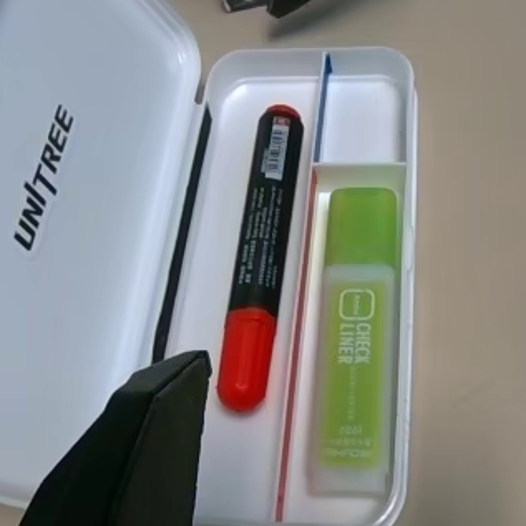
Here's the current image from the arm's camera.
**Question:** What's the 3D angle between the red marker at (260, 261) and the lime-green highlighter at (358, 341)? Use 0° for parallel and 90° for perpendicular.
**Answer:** 1°.

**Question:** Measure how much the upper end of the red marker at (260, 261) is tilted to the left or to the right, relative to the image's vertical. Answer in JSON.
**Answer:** {"direction": "right", "degrees": 8}

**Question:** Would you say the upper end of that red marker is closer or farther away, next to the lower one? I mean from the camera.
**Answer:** Farther away.

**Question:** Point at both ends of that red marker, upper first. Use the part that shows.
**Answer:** (284, 105) and (238, 411)

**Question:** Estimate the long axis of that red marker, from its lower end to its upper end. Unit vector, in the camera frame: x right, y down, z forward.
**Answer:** x=0.13, y=-0.86, z=0.50

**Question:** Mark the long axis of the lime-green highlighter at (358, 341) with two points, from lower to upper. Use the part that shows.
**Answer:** (350, 494) and (366, 187)

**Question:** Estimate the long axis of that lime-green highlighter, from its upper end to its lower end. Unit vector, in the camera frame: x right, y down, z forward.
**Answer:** x=-0.11, y=0.85, z=-0.51

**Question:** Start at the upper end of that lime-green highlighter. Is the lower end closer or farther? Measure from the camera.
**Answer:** Closer.

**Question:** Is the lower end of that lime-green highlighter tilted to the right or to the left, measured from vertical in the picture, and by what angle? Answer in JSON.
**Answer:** {"direction": "left", "degrees": 3}

